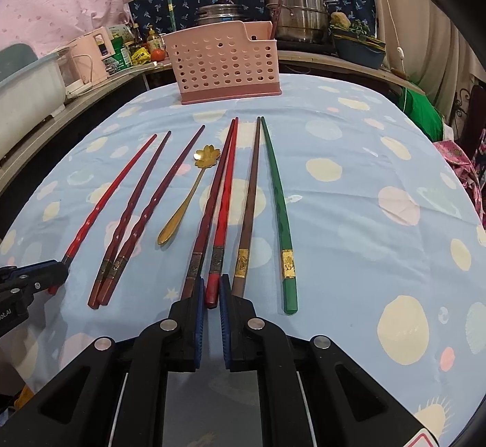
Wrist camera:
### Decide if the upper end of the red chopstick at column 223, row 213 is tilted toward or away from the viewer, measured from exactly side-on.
Away from the viewer

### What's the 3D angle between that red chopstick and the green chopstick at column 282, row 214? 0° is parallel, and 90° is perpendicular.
3°

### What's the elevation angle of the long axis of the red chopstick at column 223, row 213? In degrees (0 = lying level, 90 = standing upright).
1°

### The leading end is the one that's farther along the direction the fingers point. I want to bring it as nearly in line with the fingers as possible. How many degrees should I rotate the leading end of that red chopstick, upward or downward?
Turn it downward by 39°

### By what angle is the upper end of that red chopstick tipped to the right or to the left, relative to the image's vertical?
To the right by 8°

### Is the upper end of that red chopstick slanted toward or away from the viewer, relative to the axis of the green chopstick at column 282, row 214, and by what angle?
0°

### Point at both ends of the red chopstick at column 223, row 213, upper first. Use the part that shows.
column 236, row 118 and column 209, row 308

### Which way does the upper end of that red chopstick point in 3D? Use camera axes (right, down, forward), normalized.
[0.05, -0.78, 0.62]

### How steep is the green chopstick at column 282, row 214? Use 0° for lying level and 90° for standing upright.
0°

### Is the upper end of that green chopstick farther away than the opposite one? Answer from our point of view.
Yes

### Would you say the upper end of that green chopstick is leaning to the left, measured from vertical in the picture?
Yes

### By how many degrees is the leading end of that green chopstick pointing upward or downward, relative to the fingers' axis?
Upward by 39°

